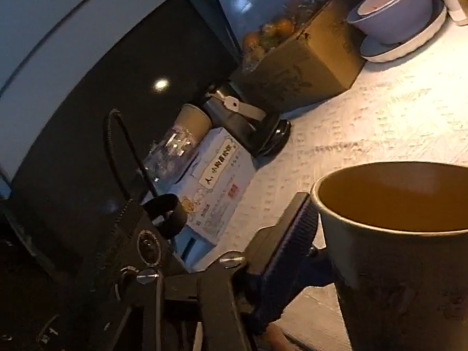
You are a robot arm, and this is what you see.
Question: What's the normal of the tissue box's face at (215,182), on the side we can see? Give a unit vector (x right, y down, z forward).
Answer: x=0.34, y=-0.03, z=-0.94

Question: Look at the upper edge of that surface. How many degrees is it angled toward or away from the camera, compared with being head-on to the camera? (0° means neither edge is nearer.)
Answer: 1° away

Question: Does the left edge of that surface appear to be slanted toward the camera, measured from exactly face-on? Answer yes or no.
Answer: yes

